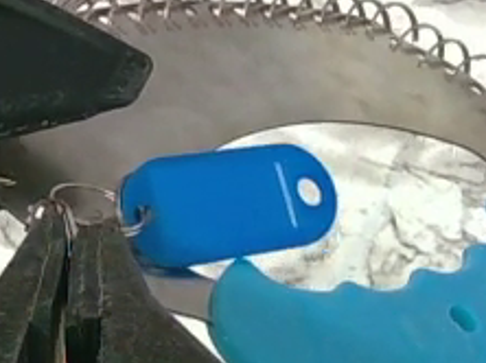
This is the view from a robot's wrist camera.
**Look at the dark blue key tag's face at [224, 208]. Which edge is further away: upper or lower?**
Upper

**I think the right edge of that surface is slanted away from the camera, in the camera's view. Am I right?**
Yes

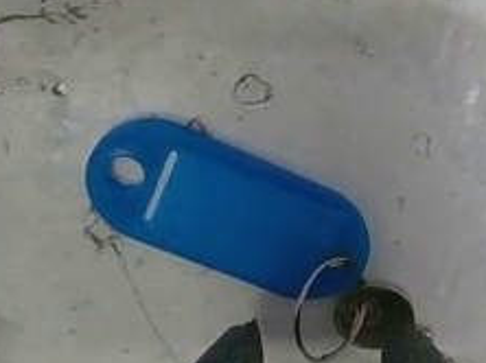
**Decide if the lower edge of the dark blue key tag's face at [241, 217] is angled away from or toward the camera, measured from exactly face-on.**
Away

